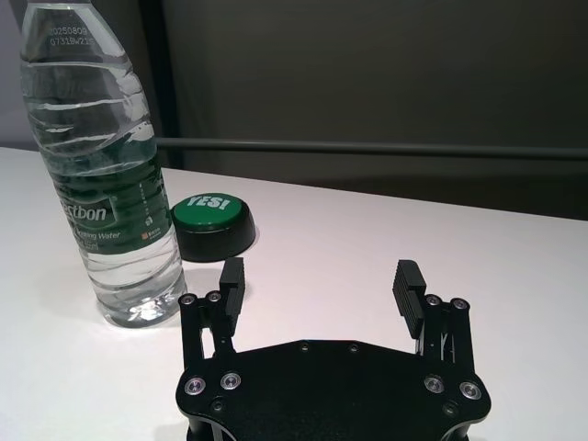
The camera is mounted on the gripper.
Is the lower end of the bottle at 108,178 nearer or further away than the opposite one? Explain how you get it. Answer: Ends: lower 152,324; upper 54,0
Axis, upper to lower (right, down, forward): (0.01, 0.86, 0.51)
Result: Further away.
